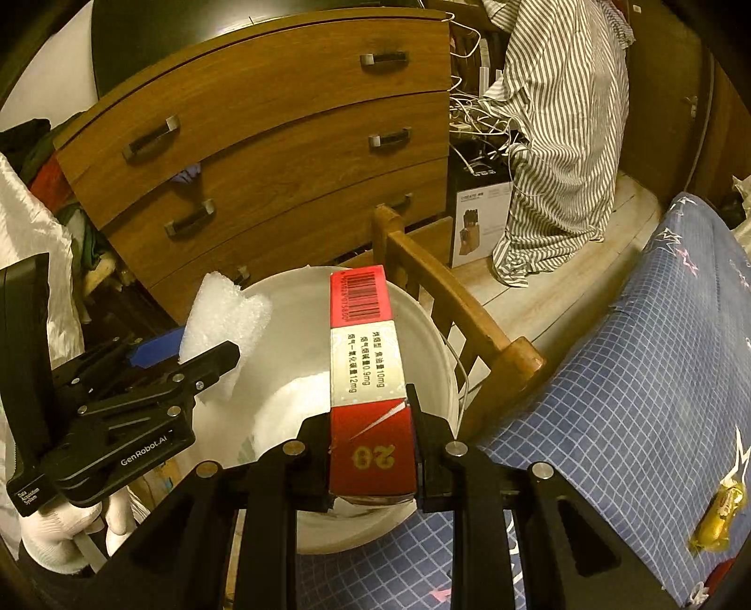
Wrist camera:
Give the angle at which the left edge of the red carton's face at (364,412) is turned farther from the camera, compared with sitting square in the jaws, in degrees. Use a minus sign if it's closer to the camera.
5
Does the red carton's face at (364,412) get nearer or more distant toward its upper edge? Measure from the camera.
More distant.
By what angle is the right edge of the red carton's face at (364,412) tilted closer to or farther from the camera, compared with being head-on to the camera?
7° closer.
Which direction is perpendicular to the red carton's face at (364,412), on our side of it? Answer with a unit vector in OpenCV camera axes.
(-0.08, -0.70, -0.71)
